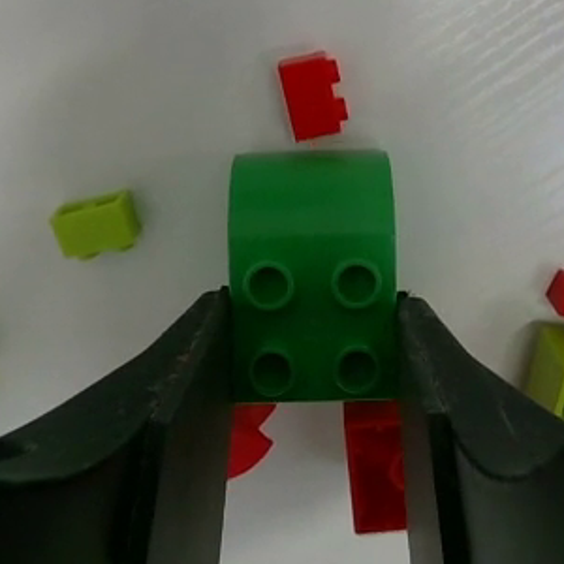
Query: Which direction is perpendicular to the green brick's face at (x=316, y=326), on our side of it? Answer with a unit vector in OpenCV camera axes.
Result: x=-0.08, y=0.25, z=-0.97
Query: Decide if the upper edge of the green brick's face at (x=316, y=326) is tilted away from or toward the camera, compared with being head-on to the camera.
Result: toward
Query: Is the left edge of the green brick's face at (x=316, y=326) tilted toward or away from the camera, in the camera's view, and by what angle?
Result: 2° away
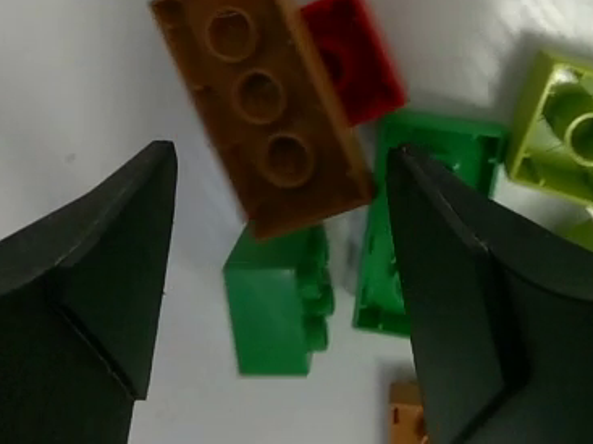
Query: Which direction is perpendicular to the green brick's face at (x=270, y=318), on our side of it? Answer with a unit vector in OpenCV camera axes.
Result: x=-0.16, y=0.42, z=-0.89
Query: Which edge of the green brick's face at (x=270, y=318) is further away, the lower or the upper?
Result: lower
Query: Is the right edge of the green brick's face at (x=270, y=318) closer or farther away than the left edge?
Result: closer
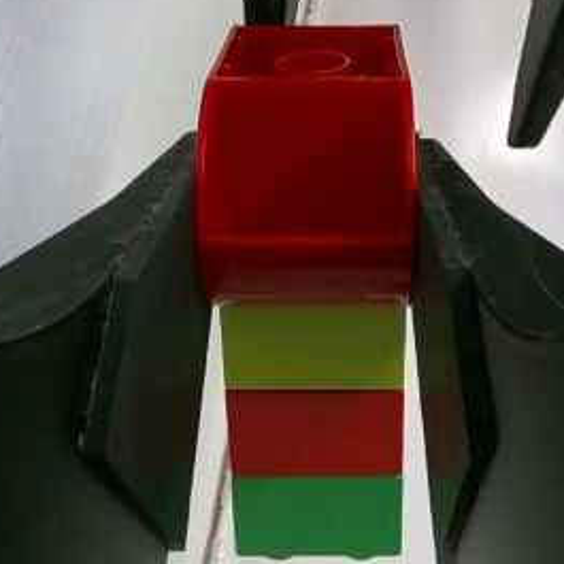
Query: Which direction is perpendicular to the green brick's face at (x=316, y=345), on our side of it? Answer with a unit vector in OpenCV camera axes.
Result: x=-0.06, y=0.64, z=-0.77
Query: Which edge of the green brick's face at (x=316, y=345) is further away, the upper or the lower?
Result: lower
